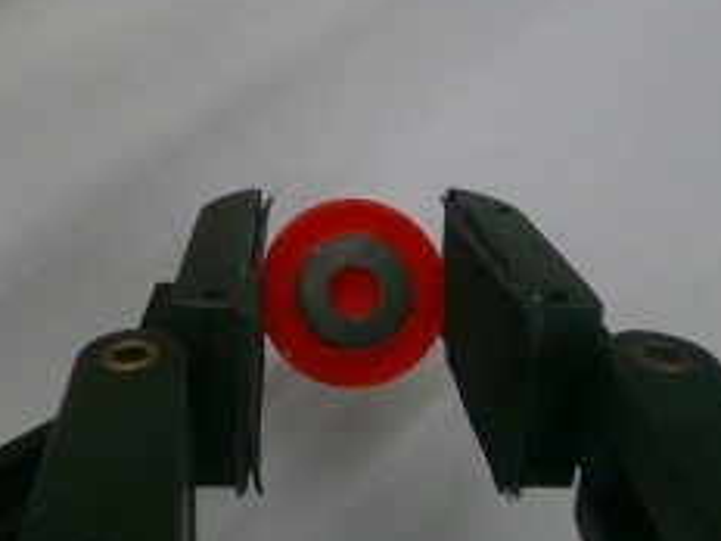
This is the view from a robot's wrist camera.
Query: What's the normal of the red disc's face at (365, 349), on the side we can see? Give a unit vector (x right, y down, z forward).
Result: (0.10, 0.01, -0.99)
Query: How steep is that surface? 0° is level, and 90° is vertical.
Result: 23 degrees
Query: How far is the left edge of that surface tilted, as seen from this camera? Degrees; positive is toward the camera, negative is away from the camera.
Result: 6
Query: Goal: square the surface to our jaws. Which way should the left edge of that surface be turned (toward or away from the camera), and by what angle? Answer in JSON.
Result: {"turn": "toward", "degrees": 1}
